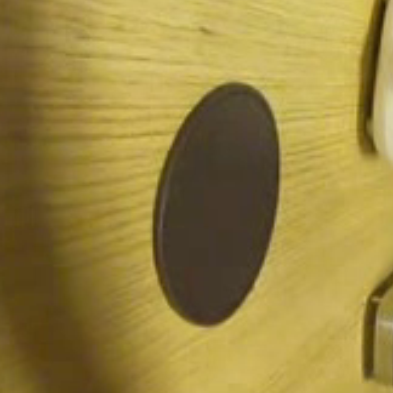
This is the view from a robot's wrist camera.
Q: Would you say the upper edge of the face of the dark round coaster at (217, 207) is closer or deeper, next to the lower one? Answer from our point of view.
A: closer
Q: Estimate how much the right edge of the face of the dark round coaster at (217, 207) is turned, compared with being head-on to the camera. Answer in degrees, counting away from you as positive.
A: 62
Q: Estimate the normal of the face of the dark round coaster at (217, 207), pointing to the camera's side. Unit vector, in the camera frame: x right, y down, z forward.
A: [0.86, 0.16, -0.49]
